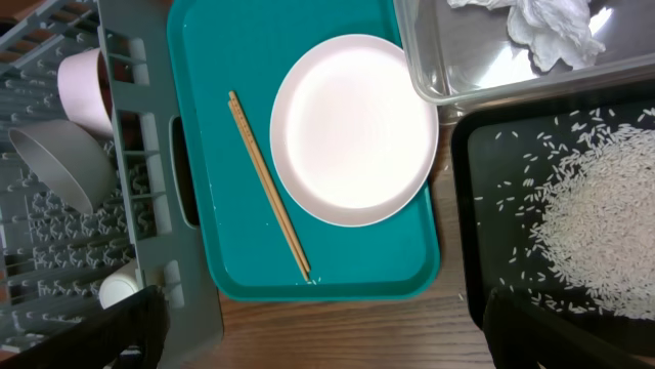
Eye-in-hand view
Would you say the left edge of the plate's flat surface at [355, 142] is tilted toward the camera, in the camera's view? No.
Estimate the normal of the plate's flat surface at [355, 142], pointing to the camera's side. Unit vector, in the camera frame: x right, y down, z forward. (-0.46, 0.08, -0.89)
